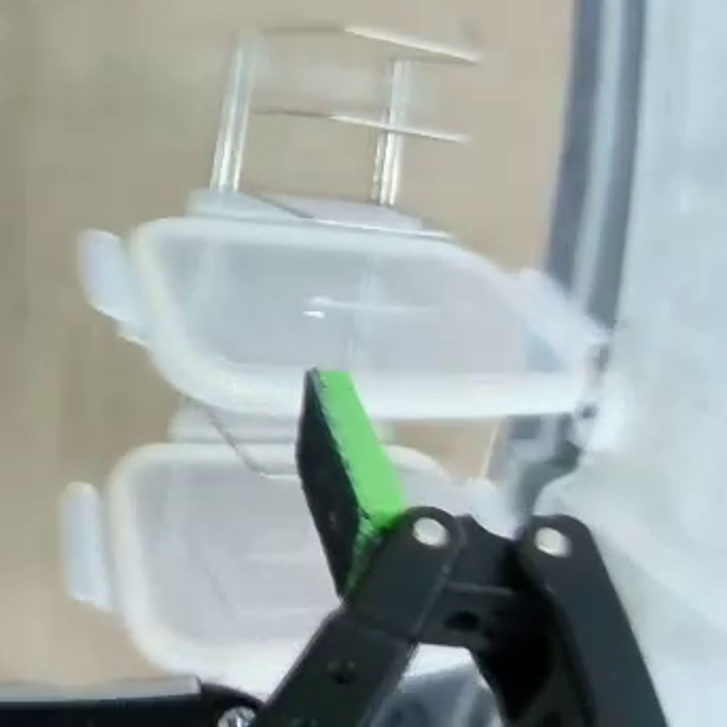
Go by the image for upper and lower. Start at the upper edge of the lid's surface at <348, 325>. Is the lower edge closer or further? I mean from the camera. Closer.
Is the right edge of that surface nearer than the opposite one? No.
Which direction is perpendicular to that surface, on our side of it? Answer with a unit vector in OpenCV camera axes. x=0.29, y=-0.84, z=-0.46
